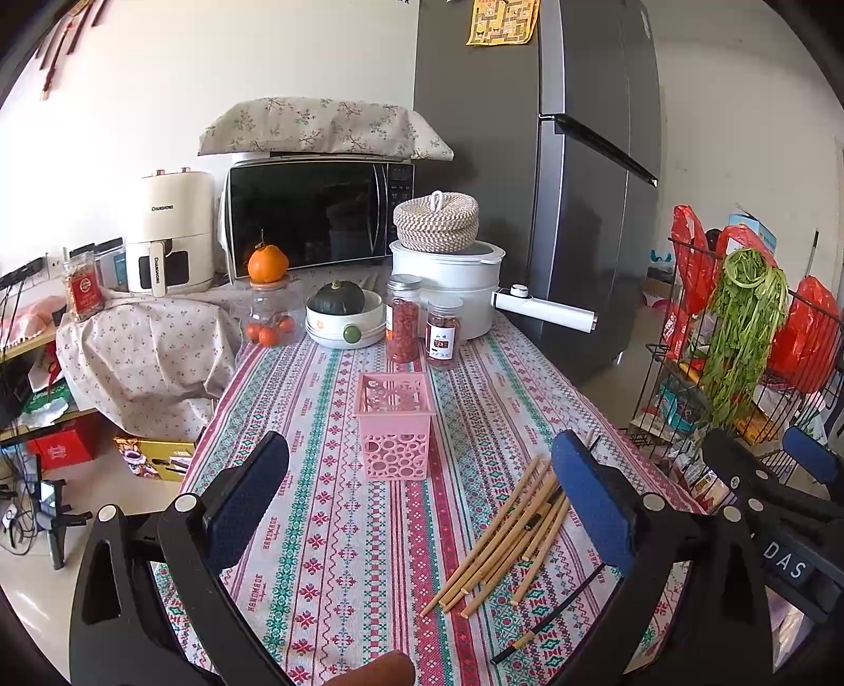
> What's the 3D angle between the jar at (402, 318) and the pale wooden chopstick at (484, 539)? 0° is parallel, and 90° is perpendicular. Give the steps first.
Ends: upper (402, 274); lower (403, 363)
Axis, lower to upper (right, down, forward): [0.02, -0.92, -0.40]
Other ends: upper (539, 455); lower (420, 616)
Other axis, lower to upper: [0.60, -0.33, 0.72]
Result: 89°.
